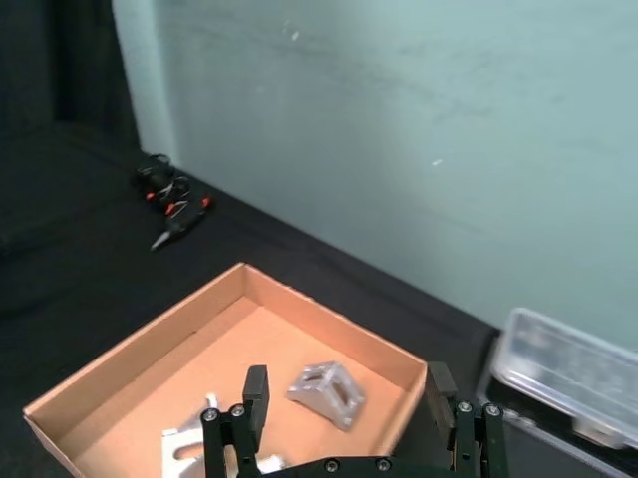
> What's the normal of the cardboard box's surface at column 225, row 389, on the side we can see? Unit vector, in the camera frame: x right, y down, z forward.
x=0.12, y=-0.81, z=-0.57
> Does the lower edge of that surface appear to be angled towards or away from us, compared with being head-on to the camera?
towards us
